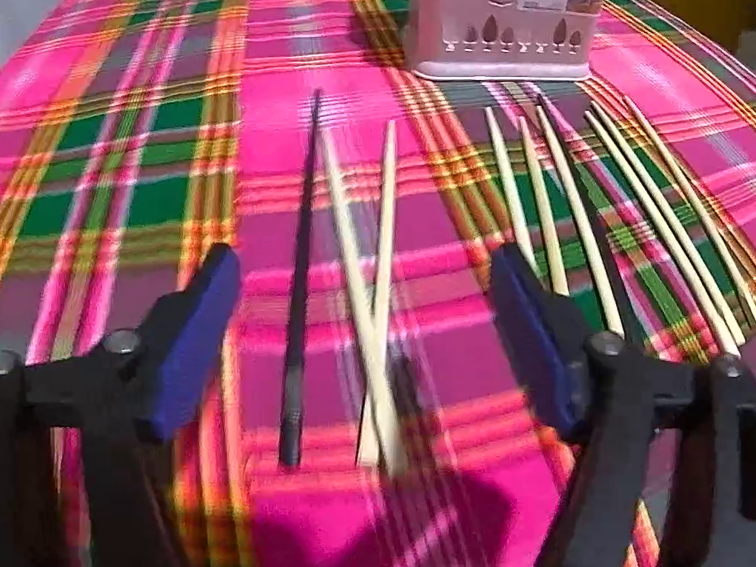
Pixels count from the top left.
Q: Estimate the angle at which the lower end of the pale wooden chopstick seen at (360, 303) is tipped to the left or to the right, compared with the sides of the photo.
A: Right by 12°
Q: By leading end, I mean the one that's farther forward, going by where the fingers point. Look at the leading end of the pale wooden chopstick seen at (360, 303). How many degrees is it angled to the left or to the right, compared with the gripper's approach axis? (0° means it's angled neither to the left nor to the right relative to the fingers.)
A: Left by 10°
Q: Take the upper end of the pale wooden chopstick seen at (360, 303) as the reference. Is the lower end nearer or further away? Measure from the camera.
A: Nearer
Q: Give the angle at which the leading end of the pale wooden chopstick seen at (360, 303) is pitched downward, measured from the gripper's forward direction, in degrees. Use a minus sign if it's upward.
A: -22
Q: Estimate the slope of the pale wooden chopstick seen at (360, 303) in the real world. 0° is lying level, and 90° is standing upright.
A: 0°
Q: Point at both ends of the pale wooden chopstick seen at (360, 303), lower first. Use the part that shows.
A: (398, 474) and (325, 128)
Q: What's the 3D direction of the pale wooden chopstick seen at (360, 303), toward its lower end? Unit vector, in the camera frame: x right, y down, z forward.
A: x=0.20, y=0.82, z=-0.54
